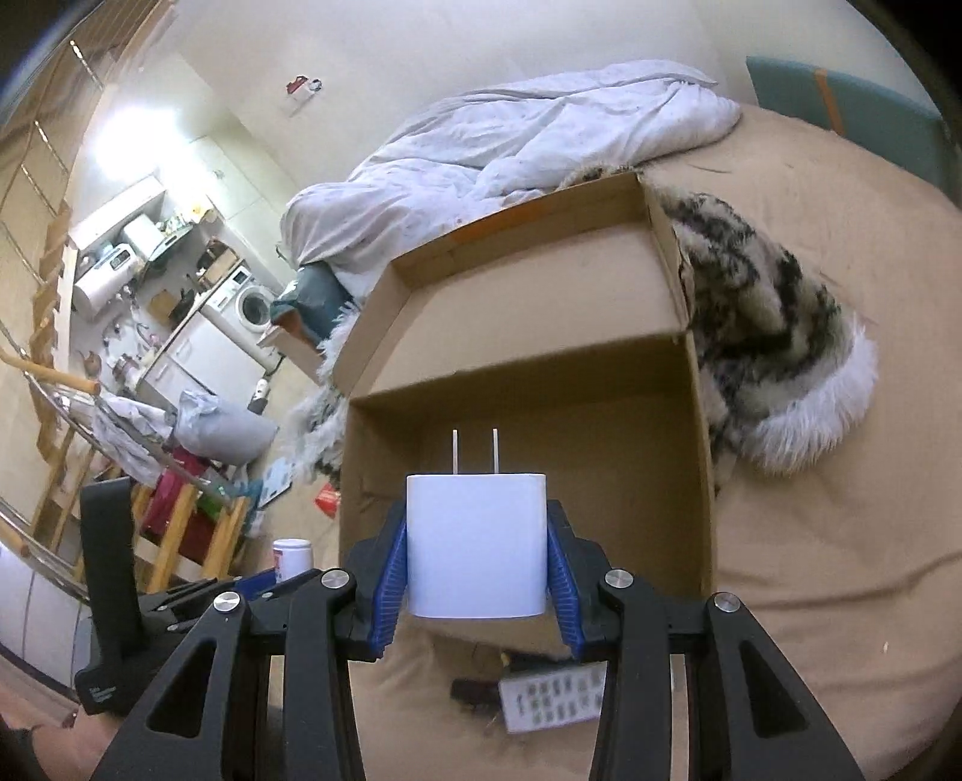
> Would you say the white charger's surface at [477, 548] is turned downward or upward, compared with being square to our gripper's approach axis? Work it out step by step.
Normal (right, down, forward): (-0.03, -0.34, -0.94)
Fingers: (-0.01, -0.19, 0.98)
Result: Up
